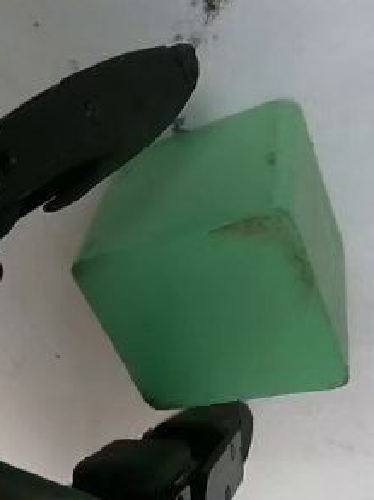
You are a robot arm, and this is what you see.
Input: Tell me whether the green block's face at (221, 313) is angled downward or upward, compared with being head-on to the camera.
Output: downward
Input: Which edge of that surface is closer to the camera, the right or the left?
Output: the right edge
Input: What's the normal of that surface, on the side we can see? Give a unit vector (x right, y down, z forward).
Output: x=-0.17, y=0.55, z=-0.81
